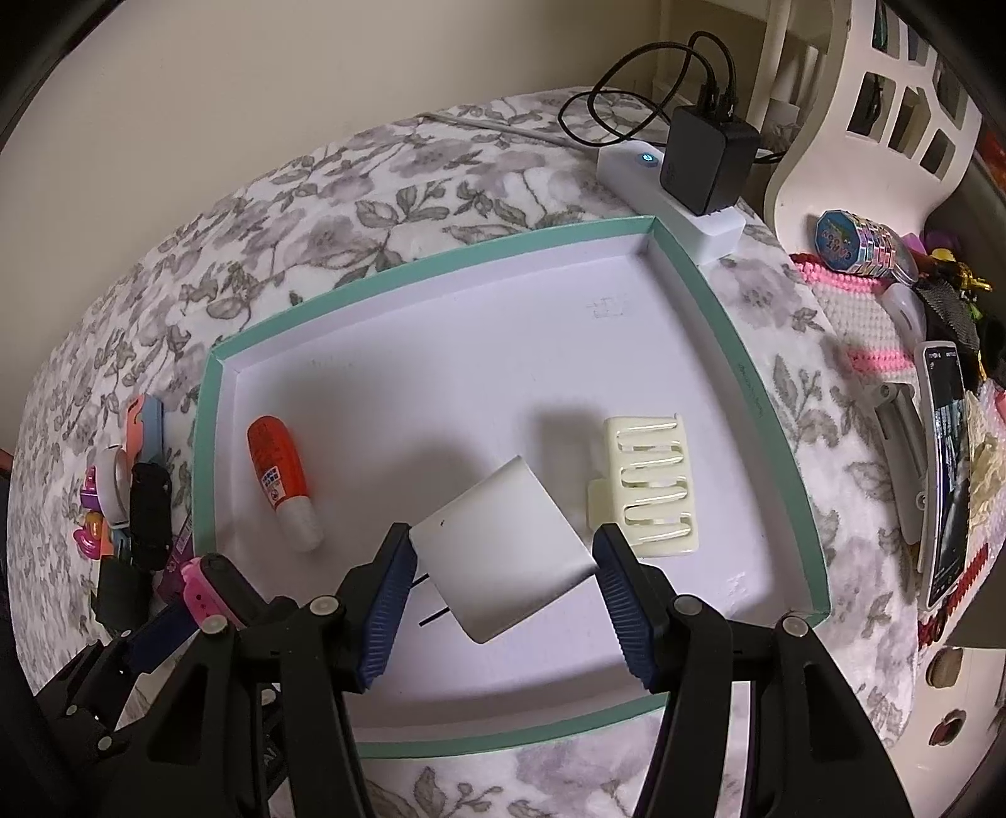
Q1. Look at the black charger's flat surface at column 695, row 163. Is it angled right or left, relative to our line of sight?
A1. Left.

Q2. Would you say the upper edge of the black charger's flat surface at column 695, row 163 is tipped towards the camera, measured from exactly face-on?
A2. Yes.

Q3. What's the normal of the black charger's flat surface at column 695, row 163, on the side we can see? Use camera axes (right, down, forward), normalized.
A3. [-0.85, 0.51, -0.11]

